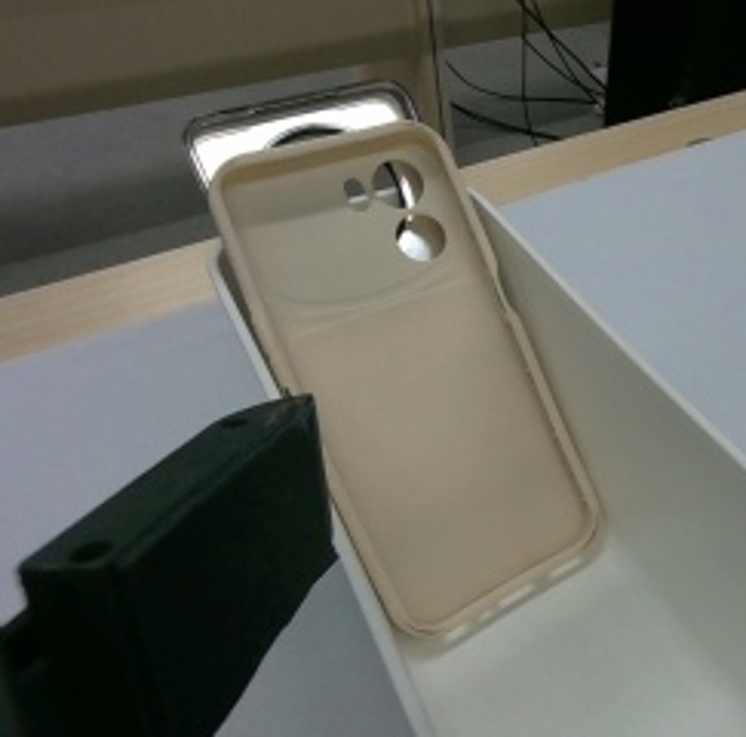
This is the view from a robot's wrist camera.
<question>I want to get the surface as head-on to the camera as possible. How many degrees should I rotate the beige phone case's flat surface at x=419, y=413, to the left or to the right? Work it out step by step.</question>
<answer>Normal (right, down, forward): (0.07, -0.14, -0.99)
Result: Turn it 8 deg left.</answer>
